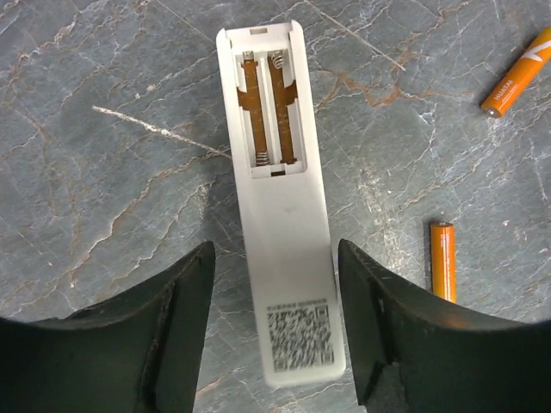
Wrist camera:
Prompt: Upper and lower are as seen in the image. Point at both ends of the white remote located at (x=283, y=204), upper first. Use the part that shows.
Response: (x=261, y=24) and (x=304, y=384)

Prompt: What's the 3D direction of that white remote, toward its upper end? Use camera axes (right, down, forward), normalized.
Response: (-0.12, -0.99, -0.08)

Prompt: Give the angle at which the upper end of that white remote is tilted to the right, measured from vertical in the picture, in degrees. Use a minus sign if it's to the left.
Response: -7

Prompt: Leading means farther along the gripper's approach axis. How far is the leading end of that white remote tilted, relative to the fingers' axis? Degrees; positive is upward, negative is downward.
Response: 45

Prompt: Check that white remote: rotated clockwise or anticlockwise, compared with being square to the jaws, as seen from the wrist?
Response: anticlockwise

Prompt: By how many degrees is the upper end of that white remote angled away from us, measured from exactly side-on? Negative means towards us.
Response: -6

